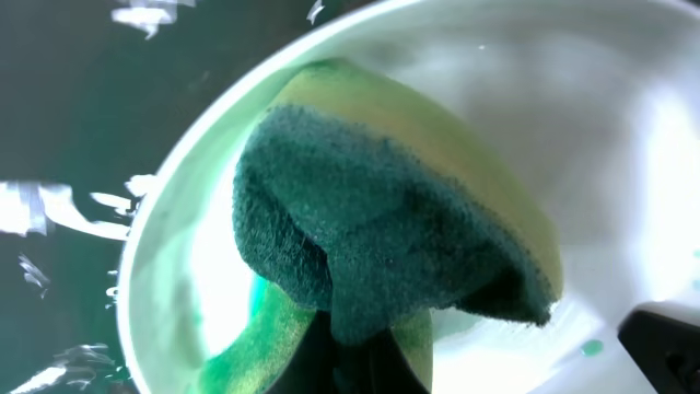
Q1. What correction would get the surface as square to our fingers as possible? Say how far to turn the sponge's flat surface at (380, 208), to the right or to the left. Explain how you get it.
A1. Normal (right, down, forward): (-0.04, 0.04, -1.00)
Fingers: (0.01, -0.44, 0.90)
Result: turn it 2° right

